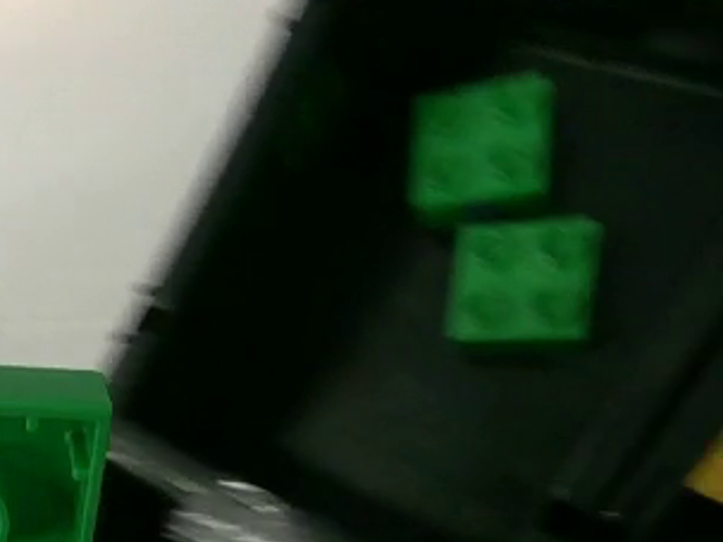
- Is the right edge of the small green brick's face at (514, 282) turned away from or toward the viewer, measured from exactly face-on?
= Toward
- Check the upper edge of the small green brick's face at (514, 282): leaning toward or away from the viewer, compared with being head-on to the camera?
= Away
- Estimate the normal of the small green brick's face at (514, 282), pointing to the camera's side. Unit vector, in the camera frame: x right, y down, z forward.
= [-0.31, -0.26, -0.91]
